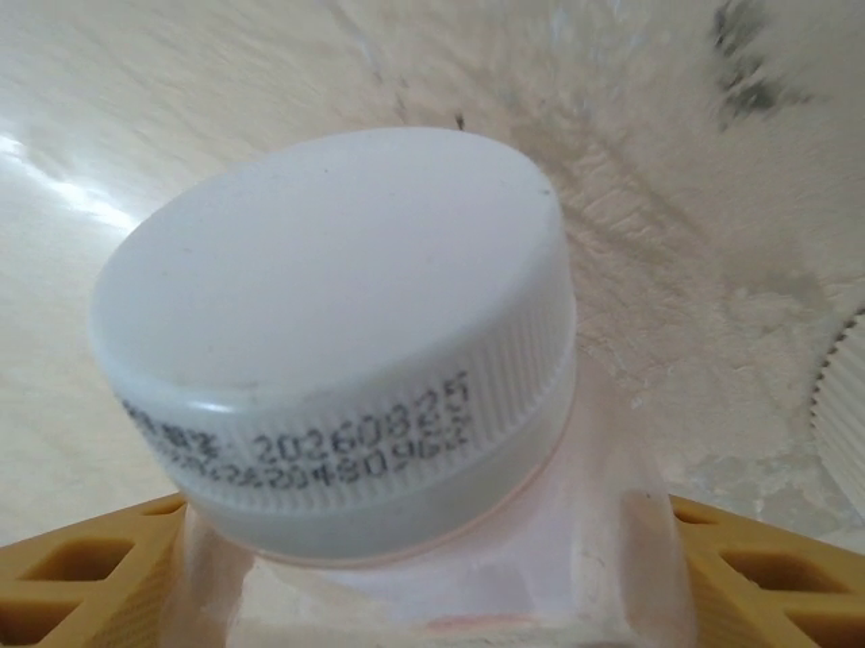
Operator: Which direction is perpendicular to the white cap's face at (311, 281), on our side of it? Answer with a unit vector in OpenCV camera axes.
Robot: x=-0.13, y=-0.69, z=-0.71
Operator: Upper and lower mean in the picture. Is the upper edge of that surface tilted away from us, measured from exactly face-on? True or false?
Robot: true
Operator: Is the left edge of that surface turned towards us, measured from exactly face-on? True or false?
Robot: false
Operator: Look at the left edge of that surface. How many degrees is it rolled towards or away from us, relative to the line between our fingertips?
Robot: away by 7 degrees
